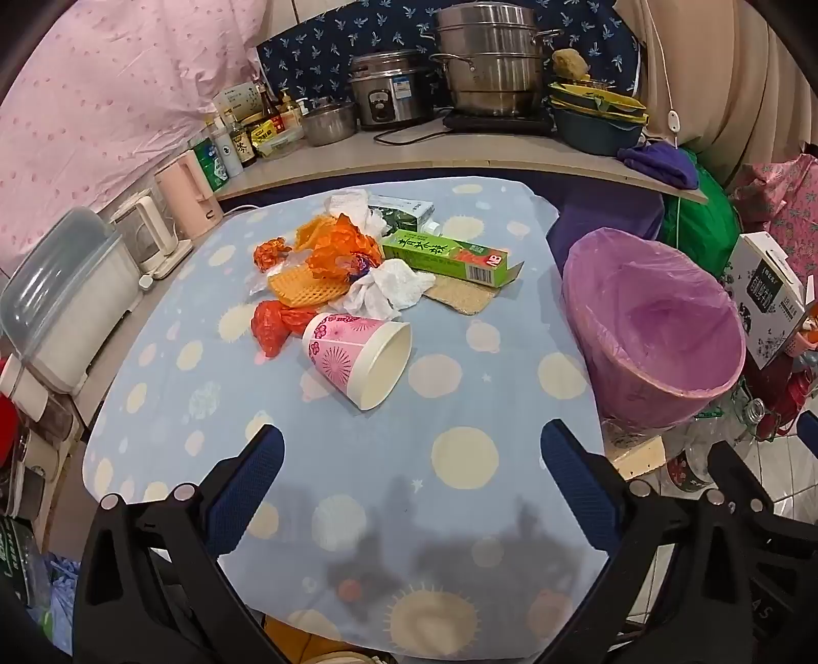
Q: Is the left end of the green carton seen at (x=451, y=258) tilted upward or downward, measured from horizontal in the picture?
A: upward
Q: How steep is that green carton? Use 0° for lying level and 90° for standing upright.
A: 0°
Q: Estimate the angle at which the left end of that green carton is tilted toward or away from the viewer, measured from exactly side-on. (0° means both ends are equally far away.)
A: 25° away from the viewer
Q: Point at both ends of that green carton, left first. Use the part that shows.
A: (x=382, y=241) and (x=519, y=278)
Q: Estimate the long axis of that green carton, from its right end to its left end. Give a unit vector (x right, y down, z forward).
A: [-0.83, -0.34, 0.45]
